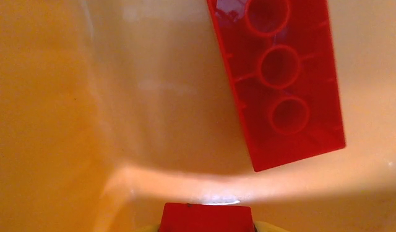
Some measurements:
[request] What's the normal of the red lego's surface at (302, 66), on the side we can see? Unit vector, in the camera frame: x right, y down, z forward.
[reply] (-0.08, 0.24, -0.97)
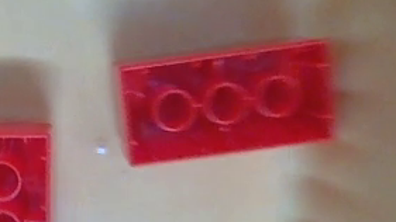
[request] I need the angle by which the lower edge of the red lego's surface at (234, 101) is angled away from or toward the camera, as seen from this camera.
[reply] away by 9°
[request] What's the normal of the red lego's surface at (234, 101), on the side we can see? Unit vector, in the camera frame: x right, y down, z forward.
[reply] (0.24, 0.16, -0.96)
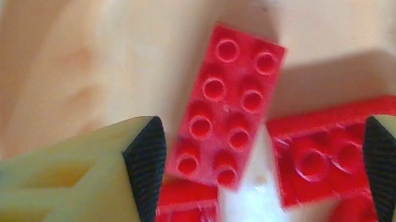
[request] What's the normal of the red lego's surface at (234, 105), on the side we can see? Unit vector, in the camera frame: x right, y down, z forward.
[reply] (-0.07, 0.29, -0.96)
